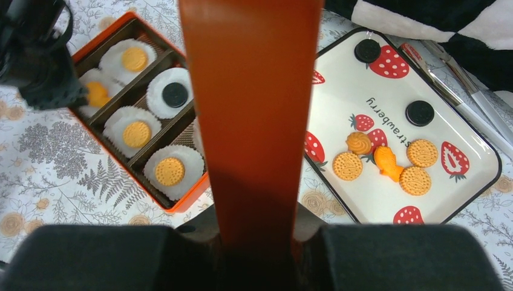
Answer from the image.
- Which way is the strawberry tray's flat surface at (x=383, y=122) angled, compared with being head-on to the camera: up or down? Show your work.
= Normal (right, down, forward): x=-0.03, y=-0.26, z=-0.97
Result: up
